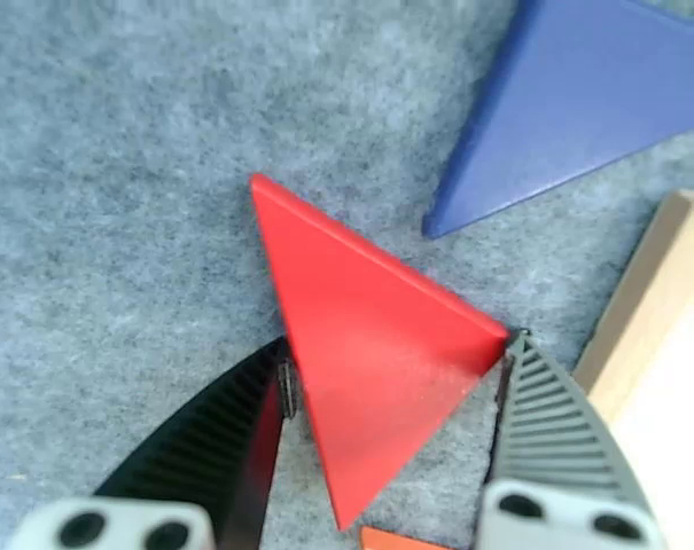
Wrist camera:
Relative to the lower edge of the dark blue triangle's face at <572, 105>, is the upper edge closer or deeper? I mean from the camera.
Closer
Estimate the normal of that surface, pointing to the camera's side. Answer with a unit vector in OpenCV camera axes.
(0.02, 0.53, -0.85)
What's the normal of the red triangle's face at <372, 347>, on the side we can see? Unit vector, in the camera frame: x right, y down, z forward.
(0.09, 0.46, -0.88)
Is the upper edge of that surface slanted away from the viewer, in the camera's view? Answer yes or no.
No
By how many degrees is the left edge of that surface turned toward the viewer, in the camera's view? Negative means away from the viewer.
9
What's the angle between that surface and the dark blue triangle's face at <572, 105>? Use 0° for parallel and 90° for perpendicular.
6°
